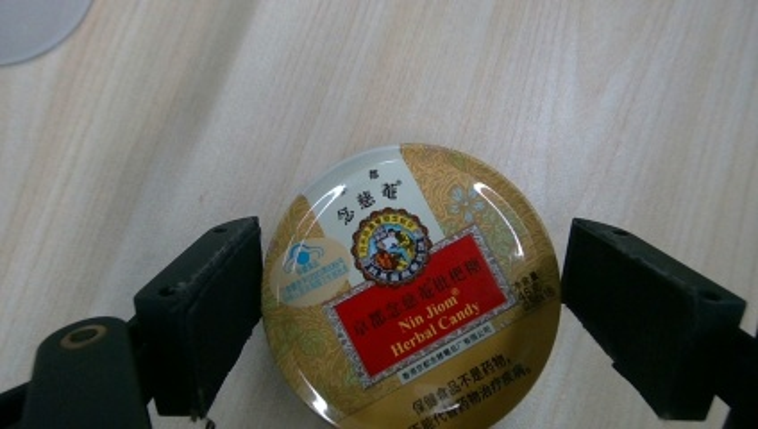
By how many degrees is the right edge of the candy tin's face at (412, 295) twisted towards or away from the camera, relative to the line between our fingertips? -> 3° away
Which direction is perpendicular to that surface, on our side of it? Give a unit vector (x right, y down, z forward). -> [0.05, -0.09, -0.99]
